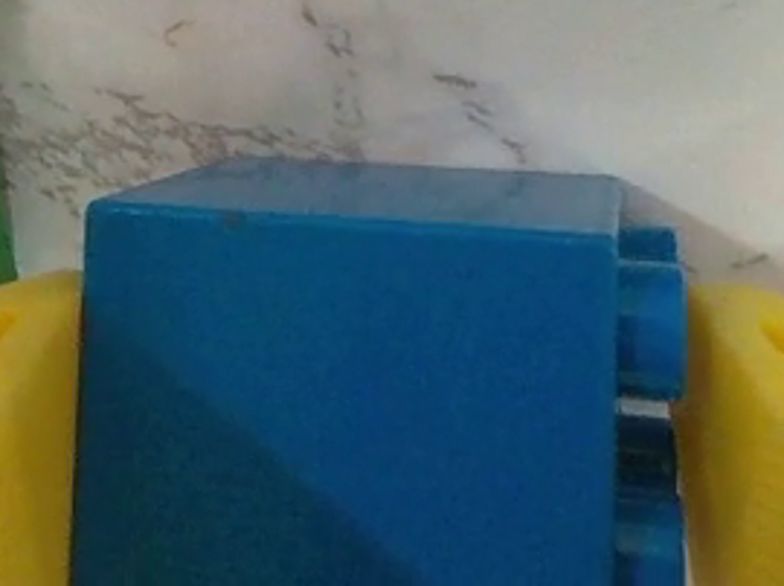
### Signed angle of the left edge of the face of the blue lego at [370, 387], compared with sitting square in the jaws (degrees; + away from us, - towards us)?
11

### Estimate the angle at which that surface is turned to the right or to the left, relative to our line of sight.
13 degrees left.

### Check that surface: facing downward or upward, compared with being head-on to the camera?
Down.

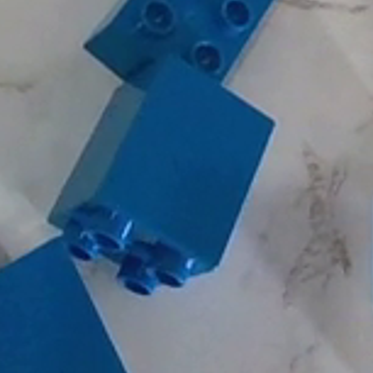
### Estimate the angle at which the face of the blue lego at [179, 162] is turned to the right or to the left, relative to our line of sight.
26 degrees right.

